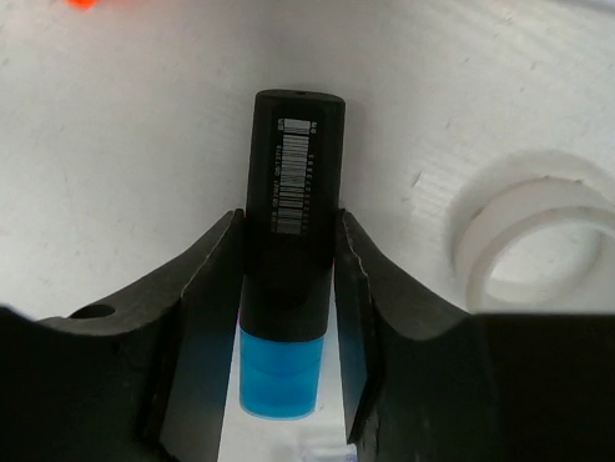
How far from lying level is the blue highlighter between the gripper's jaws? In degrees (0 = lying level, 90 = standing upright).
5 degrees

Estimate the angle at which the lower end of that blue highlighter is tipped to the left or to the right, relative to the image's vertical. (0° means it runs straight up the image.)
left by 6 degrees

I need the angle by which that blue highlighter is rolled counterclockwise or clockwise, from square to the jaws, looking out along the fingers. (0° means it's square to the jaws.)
CW by 7 degrees

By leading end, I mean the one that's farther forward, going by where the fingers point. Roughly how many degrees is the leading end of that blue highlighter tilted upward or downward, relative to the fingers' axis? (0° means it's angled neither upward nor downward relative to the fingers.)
up by 56 degrees

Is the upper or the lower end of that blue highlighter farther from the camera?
lower

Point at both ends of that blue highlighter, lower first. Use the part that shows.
(273,418) and (305,92)

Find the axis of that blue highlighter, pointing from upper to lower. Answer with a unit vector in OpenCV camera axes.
x=-0.10, y=0.91, z=0.41

